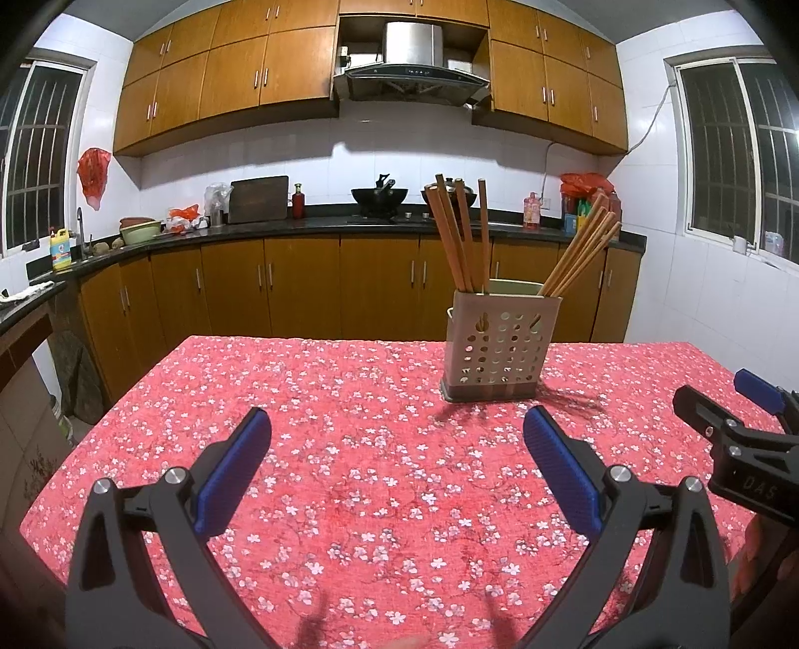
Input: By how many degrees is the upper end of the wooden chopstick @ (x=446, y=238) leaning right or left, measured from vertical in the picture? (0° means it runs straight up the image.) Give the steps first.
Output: Ends: upper (x=429, y=184); lower (x=462, y=292)
Result: left by 17 degrees
